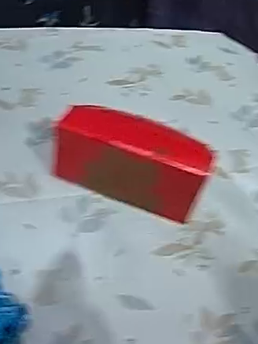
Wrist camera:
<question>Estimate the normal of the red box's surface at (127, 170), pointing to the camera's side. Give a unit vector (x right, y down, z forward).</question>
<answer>(-0.33, 0.71, -0.62)</answer>
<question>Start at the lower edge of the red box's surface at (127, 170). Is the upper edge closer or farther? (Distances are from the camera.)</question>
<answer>Closer</answer>
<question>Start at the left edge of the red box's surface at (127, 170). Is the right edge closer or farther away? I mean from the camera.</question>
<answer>Closer</answer>
